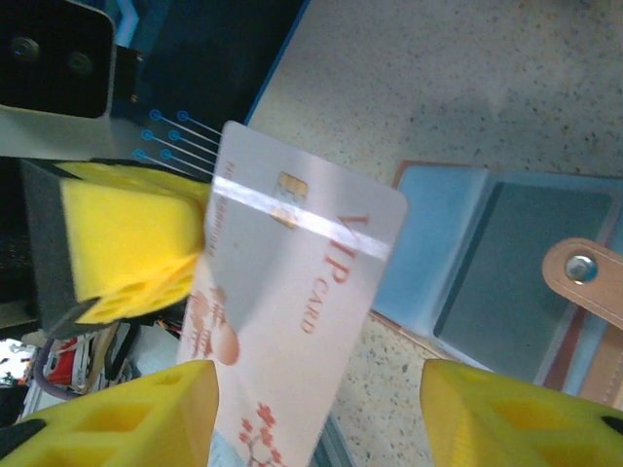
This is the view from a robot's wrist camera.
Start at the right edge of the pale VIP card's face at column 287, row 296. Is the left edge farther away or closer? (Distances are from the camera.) farther away
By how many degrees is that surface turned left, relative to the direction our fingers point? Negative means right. 35
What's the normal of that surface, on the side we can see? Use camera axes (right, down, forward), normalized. x=-0.55, y=0.07, z=-0.83
